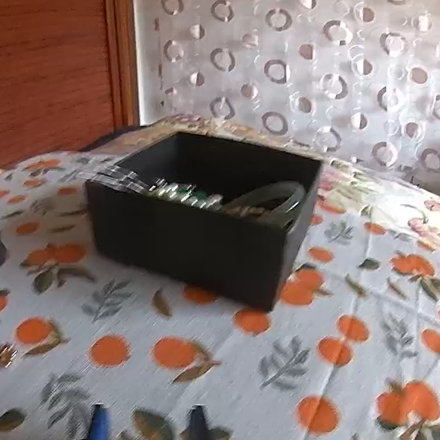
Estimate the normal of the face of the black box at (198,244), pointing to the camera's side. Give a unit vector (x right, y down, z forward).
x=-0.38, y=0.44, z=-0.81
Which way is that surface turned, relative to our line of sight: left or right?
Left.
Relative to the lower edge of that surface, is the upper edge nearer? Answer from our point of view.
Yes.
